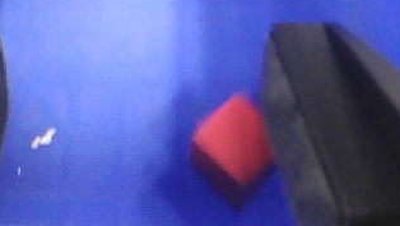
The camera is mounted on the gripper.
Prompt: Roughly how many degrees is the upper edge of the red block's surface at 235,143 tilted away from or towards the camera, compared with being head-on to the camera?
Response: away by 32 degrees

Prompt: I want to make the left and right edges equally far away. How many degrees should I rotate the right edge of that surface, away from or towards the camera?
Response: turn it towards the camera by 7 degrees

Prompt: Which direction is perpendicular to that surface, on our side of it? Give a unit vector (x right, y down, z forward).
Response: x=0.06, y=-0.56, z=-0.83

